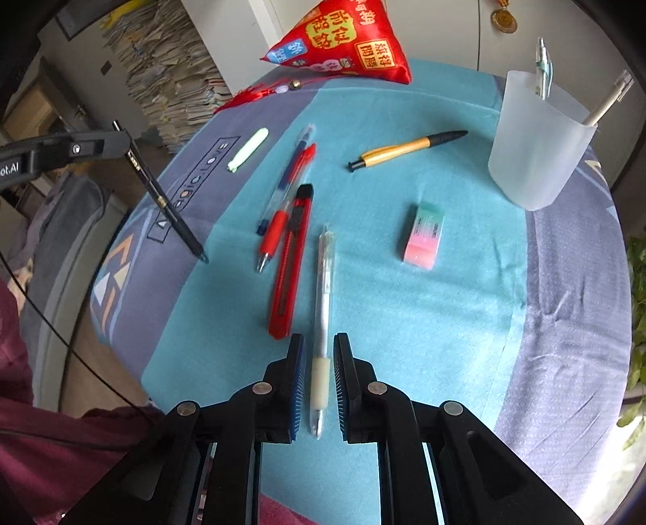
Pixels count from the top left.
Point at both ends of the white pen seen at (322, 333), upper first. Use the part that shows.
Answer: (327, 225) and (317, 439)
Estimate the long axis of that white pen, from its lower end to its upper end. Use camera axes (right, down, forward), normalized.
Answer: [0.04, -0.90, 0.44]
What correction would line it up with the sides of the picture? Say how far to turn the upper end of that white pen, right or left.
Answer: Turn it 3° left
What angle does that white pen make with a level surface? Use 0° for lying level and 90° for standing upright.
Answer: 0°
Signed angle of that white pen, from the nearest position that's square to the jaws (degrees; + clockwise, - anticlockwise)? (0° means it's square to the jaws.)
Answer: 3
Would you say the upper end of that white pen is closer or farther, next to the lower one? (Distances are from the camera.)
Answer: Farther
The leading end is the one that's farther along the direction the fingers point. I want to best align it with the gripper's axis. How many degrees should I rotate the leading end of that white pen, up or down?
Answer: Turn it 52° down
